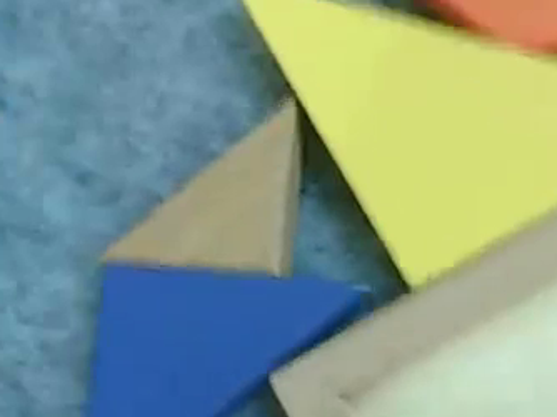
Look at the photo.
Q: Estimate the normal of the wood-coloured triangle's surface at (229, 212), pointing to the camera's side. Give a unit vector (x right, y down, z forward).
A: x=-0.27, y=-0.29, z=-0.92
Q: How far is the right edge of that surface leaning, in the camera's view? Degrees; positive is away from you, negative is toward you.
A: -20
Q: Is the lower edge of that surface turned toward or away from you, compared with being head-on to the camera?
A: Toward
